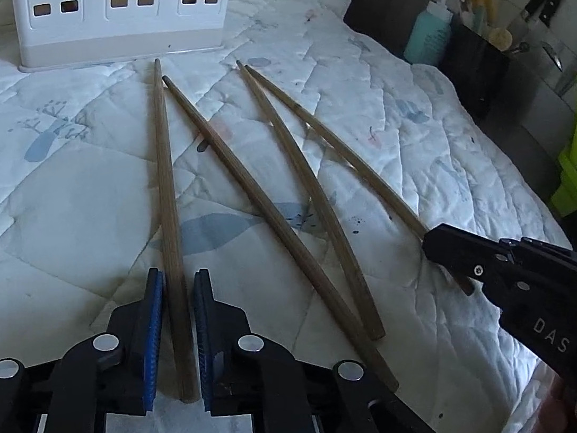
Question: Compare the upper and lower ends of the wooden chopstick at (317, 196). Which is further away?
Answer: The upper end

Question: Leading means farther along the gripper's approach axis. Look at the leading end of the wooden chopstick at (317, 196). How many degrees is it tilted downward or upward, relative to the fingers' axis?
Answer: 33° upward

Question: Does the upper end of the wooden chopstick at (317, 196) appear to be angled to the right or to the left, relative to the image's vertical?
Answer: To the left

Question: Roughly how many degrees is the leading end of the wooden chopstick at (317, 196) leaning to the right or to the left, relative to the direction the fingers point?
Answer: 9° to the left

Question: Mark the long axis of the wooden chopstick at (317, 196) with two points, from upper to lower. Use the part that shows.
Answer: (236, 60) and (379, 339)

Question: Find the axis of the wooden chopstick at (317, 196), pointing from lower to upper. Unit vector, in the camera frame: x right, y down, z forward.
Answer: (-0.34, -0.78, 0.53)

